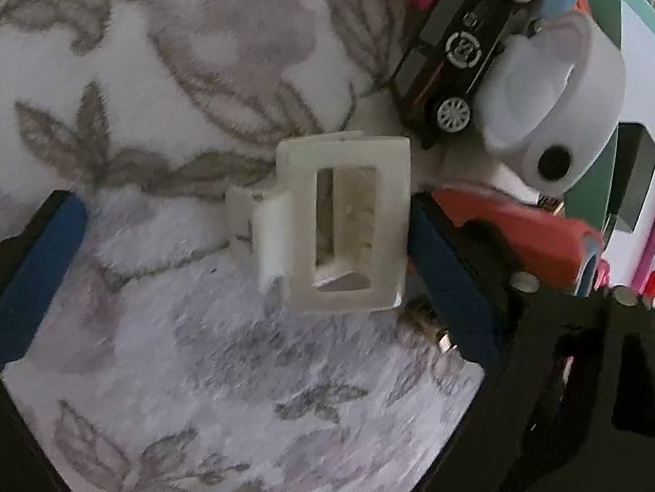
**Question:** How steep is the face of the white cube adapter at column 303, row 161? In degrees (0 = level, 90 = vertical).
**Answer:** 13°

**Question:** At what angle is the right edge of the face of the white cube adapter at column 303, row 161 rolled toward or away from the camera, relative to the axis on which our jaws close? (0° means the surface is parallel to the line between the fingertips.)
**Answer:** 2° toward

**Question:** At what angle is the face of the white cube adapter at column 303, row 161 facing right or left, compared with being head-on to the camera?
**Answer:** 8° right

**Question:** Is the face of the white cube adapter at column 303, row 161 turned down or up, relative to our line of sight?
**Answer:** Down

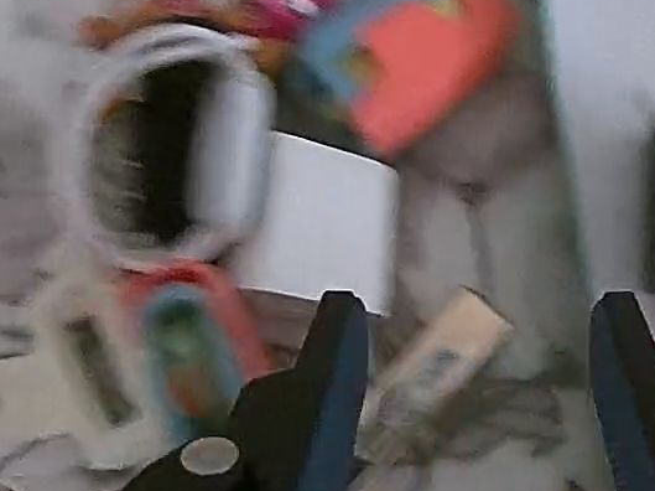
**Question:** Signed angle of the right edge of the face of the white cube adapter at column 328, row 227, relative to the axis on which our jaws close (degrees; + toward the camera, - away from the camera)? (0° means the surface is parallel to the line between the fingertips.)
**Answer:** -34

